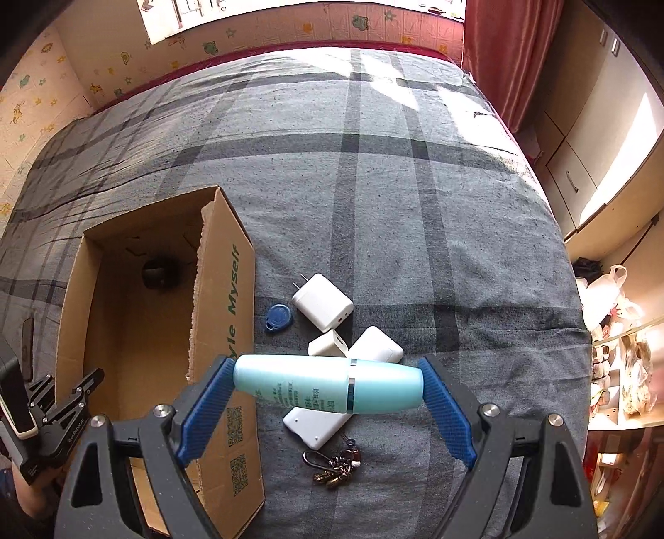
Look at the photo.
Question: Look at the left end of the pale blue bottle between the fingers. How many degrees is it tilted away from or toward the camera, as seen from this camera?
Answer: Away from the camera by 4°

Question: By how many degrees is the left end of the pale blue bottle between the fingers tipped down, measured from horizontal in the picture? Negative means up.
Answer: -4

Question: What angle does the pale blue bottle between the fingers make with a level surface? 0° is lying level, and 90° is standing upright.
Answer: 1°

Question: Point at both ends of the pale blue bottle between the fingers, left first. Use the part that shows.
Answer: [232, 374] and [424, 388]

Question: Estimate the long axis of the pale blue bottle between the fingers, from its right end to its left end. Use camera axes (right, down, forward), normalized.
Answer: [-1.00, -0.04, 0.08]

